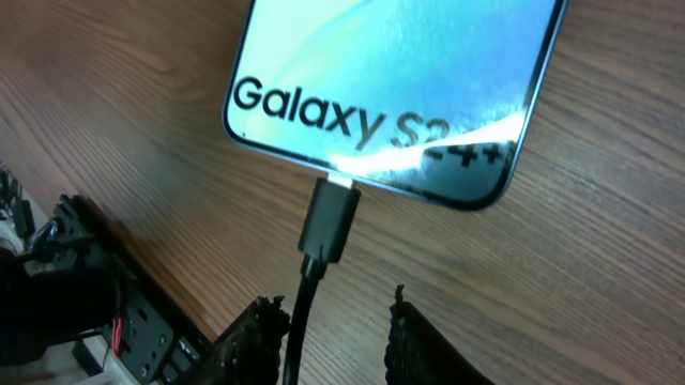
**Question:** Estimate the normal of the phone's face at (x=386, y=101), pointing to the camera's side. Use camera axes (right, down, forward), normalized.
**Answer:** x=-0.27, y=0.00, z=-0.96

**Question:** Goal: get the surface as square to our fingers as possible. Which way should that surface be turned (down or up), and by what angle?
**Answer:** turn it down by 24 degrees

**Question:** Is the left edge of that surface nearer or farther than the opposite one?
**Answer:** farther

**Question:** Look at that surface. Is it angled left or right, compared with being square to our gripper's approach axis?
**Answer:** left

